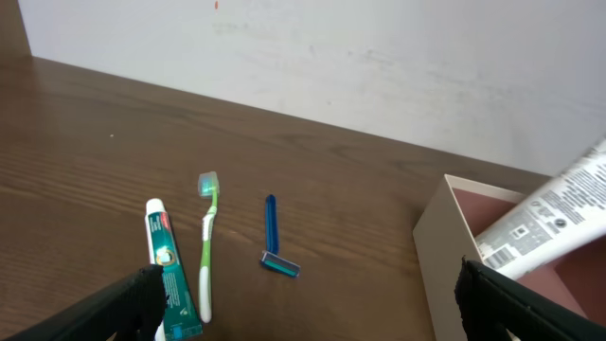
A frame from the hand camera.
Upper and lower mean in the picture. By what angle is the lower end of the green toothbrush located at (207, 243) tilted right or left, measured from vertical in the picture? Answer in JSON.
{"direction": "left", "degrees": 3}

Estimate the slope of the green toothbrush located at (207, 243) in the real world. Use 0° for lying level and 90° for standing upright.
0 degrees

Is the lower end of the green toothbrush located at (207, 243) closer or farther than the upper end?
Closer

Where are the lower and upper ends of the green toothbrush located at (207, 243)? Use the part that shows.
(202, 323) and (211, 171)

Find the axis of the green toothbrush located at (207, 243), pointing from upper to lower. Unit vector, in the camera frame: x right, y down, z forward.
x=0.20, y=0.57, z=-0.80

